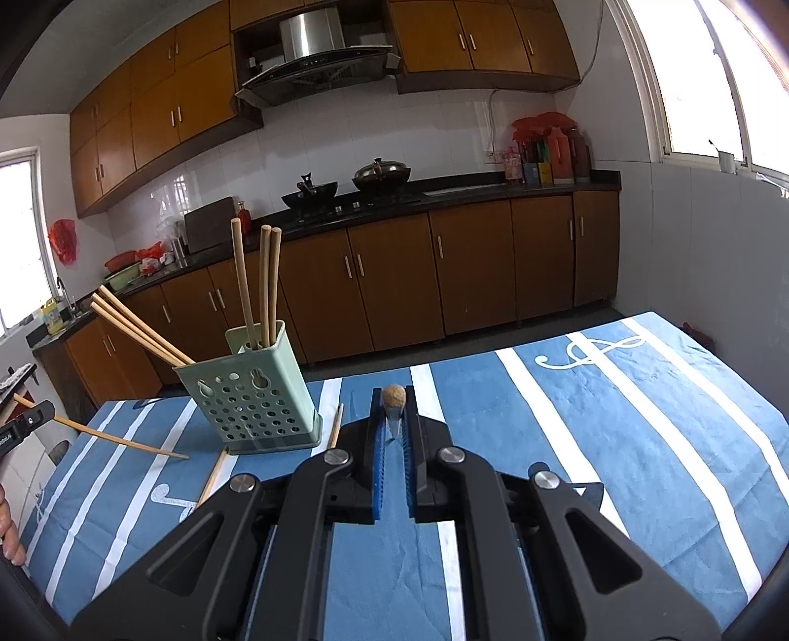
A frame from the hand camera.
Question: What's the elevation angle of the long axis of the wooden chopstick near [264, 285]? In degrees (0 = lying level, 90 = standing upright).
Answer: 65°.

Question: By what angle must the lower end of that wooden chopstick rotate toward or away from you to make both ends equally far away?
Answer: Turn it toward me by 32°.

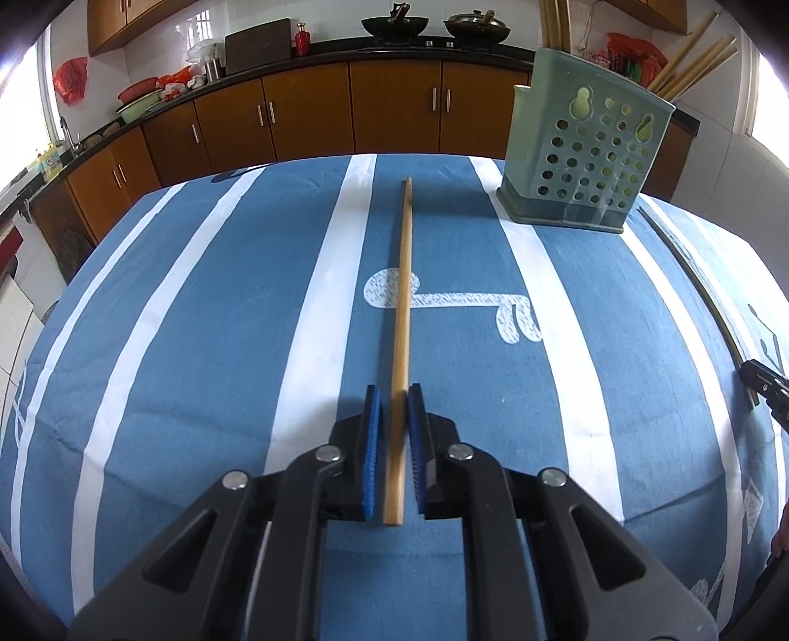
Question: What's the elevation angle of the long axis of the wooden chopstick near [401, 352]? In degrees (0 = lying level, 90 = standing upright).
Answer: 1°.

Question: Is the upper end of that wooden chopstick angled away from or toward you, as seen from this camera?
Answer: Away from me.

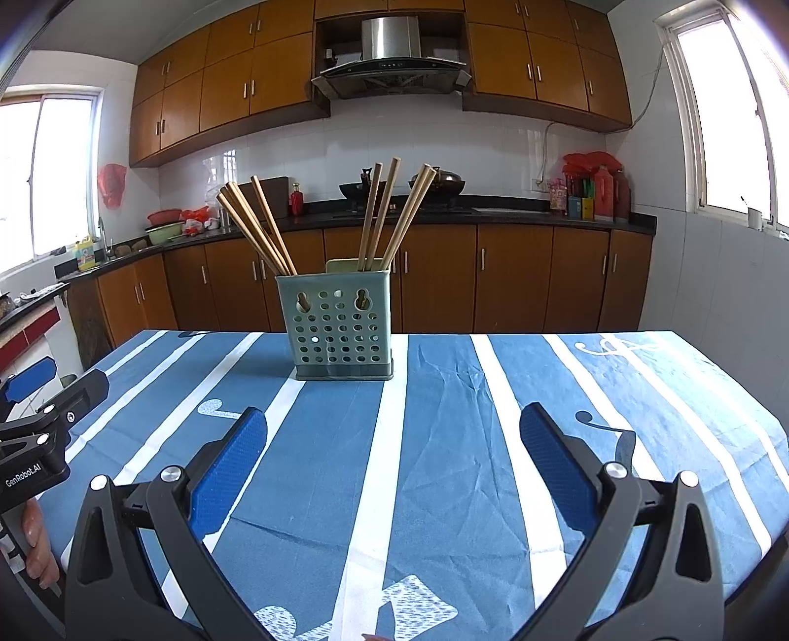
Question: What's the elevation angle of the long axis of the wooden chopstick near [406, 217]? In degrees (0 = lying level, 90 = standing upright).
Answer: 63°.

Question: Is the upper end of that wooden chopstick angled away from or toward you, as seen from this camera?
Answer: Toward me.

